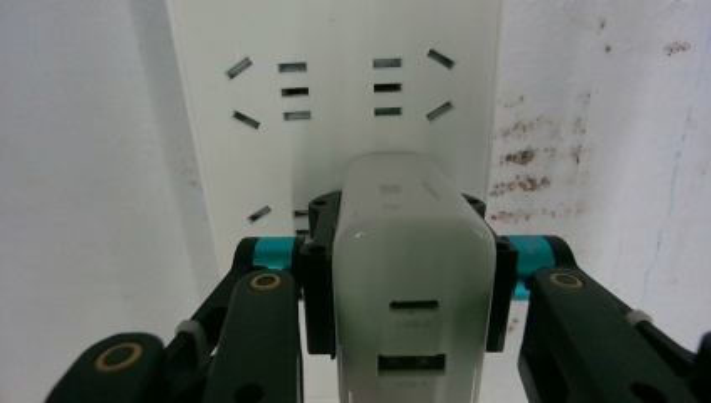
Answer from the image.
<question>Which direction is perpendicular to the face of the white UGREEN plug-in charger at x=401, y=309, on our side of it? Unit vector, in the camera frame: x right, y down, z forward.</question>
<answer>[0.03, 0.34, -0.94]</answer>
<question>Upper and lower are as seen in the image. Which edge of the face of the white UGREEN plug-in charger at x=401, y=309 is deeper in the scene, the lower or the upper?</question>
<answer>Lower</answer>
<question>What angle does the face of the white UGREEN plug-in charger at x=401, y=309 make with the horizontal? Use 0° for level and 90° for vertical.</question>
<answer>1°</answer>
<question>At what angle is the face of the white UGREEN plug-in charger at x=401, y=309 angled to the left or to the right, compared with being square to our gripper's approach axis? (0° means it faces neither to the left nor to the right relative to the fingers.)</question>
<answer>1° right</answer>
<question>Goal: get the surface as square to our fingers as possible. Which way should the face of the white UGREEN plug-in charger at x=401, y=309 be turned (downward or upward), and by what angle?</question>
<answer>Turn it 2° up</answer>
